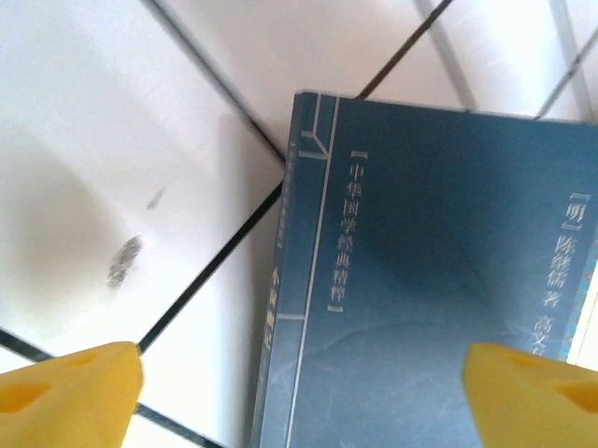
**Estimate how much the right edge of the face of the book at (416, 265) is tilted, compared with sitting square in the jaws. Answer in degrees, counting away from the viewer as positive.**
-1

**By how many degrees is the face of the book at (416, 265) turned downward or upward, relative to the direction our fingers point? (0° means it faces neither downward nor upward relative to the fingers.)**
16° upward

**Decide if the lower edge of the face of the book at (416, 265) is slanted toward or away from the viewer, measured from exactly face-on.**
Away from the viewer

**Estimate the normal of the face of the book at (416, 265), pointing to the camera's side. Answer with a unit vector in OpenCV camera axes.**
(-0.01, 0.17, -0.99)

